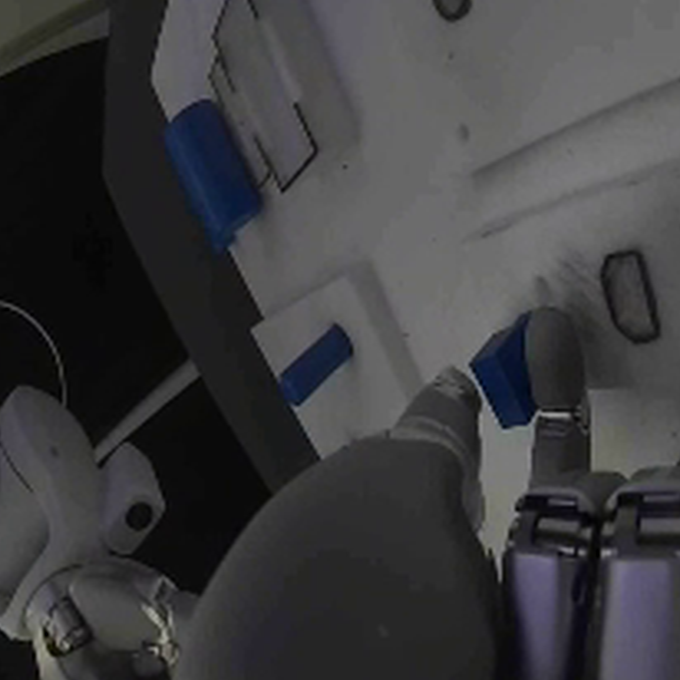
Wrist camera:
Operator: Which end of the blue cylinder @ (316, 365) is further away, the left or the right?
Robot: The right end
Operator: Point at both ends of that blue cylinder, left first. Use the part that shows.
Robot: (285, 395) and (346, 336)
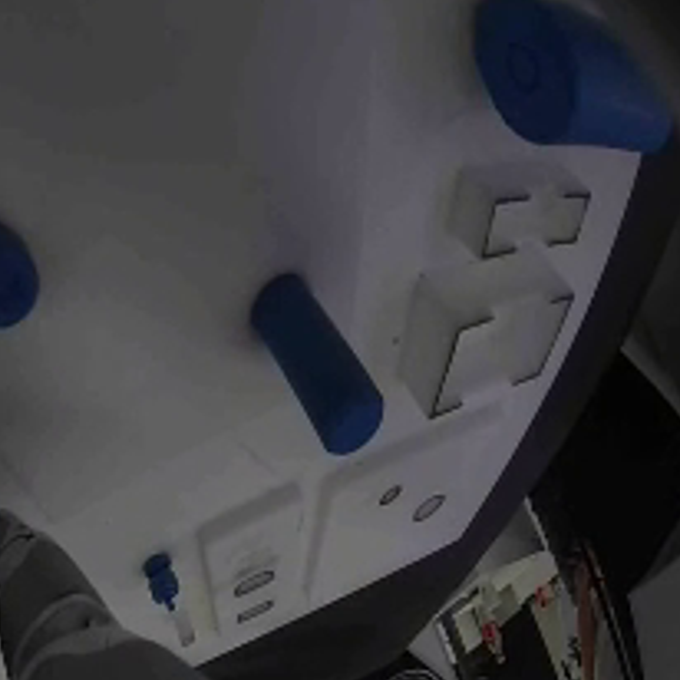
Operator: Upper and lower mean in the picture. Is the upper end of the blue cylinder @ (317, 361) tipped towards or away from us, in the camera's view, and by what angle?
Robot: 32° away from us
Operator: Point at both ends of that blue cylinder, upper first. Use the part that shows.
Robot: (265, 286) and (365, 441)
